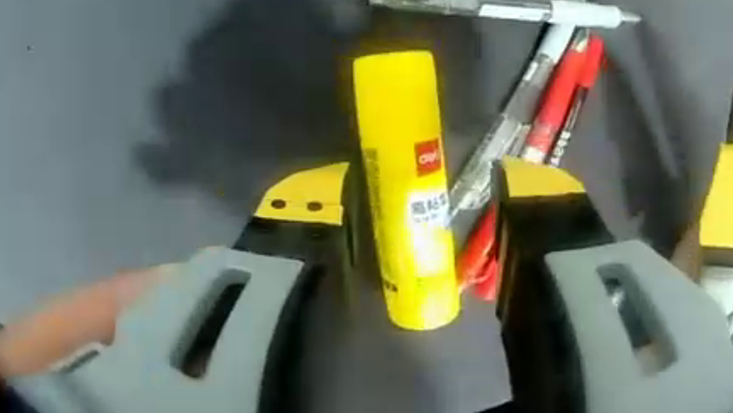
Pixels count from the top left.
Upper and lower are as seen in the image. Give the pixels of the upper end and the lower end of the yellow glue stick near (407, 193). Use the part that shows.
(395, 52) and (421, 329)
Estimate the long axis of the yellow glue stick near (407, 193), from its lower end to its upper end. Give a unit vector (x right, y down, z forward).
[-0.09, -0.93, -0.35]
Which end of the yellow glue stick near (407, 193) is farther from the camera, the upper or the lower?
Lower
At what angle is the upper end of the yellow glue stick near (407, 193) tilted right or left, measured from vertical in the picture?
5 deg left
